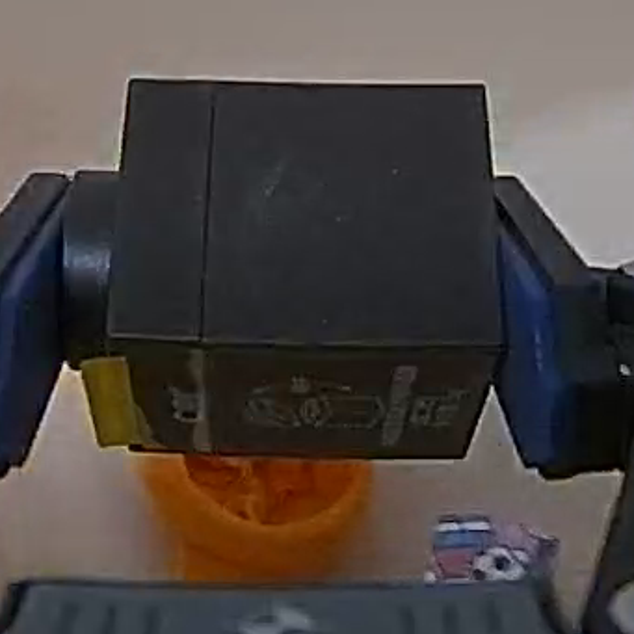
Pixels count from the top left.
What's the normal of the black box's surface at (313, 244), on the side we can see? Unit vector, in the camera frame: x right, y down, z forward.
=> x=0.00, y=-0.51, z=-0.86
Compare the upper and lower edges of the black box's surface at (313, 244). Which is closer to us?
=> lower
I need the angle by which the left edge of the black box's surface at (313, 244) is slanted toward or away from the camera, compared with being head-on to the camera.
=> 0°
